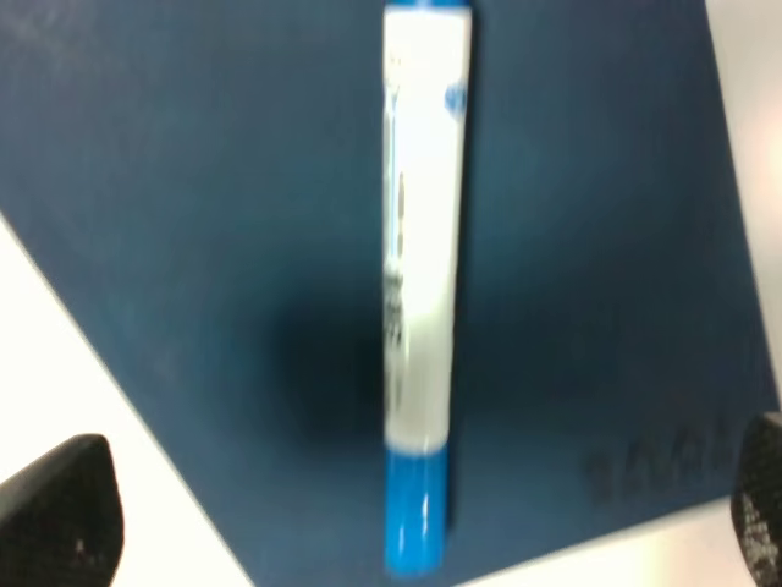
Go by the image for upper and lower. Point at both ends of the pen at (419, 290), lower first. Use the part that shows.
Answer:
(415, 576) and (424, 0)
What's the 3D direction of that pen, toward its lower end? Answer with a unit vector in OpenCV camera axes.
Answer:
[0.00, 0.92, 0.38]
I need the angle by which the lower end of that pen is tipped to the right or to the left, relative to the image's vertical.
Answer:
left by 1°
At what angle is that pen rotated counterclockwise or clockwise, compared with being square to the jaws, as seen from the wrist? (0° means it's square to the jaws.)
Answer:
CW by 1°
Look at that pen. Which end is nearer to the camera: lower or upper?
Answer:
upper
